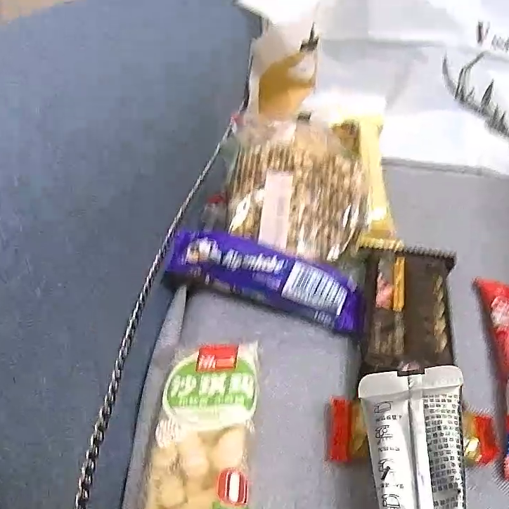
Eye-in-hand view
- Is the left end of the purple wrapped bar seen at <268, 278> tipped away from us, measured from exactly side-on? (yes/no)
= Yes
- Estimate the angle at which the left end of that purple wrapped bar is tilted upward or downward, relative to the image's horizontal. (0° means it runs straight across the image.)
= 19 deg upward
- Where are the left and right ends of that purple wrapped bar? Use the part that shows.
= <169, 247> and <366, 313>
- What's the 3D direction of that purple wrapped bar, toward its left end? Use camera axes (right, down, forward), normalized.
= (-0.91, -0.32, 0.27)
